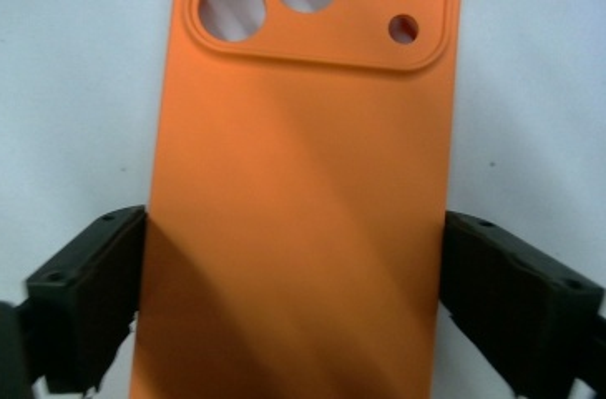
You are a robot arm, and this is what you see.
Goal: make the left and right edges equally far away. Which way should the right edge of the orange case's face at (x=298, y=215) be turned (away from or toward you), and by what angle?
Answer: turn it toward me by 6°
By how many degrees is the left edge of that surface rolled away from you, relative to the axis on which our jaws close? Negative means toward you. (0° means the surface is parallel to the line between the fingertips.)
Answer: 1
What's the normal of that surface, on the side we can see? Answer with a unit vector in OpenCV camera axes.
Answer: [0.12, -0.02, -0.99]
